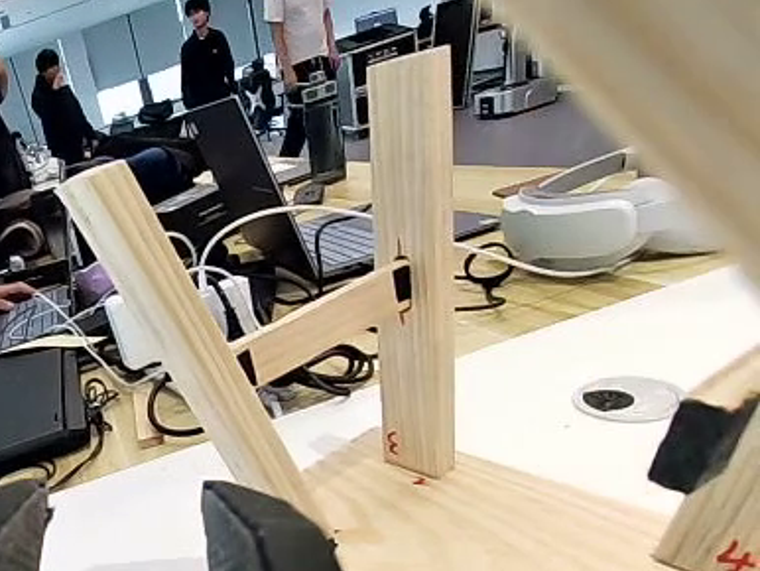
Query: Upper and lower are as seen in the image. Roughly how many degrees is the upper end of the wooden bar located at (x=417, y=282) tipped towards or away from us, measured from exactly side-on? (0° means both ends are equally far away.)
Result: Towards us by 20°
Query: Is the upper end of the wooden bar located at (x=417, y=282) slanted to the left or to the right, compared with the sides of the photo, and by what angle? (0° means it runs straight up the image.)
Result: To the left by 2°
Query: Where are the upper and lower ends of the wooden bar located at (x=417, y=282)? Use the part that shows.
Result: (x=410, y=55) and (x=422, y=476)
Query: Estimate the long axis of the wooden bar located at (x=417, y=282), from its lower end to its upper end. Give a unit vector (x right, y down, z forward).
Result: [-0.11, -0.95, -0.30]
